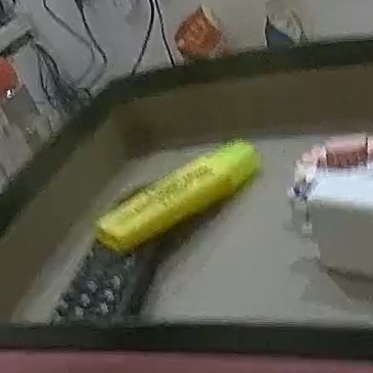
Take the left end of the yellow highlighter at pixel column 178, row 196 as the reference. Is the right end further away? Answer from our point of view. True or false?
True.

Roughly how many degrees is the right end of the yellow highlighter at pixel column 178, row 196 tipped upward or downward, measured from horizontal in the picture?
30 degrees upward.

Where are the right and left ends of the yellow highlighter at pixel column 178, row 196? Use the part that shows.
column 258, row 153 and column 100, row 243

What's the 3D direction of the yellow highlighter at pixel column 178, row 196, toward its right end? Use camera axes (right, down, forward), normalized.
x=0.73, y=-0.41, z=0.55

